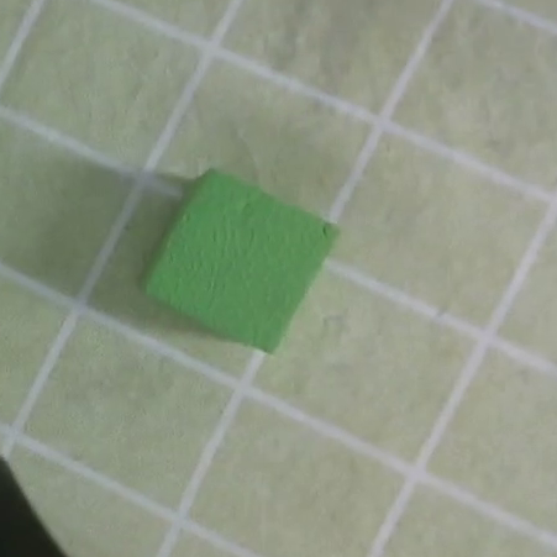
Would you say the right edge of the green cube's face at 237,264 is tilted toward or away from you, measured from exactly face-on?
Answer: away from me
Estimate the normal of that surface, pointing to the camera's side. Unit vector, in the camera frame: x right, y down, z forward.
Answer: (0.18, -0.03, -0.98)
